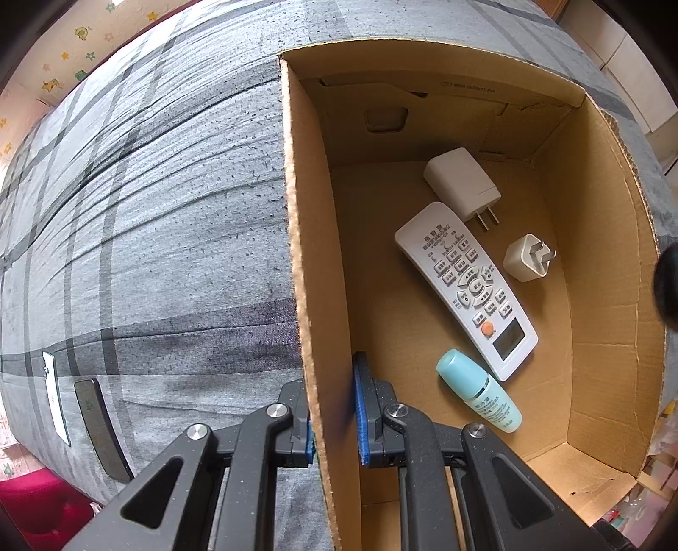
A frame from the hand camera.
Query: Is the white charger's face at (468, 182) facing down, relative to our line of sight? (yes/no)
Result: no
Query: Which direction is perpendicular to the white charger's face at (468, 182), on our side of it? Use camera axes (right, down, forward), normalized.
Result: x=-0.11, y=-0.16, z=-0.98
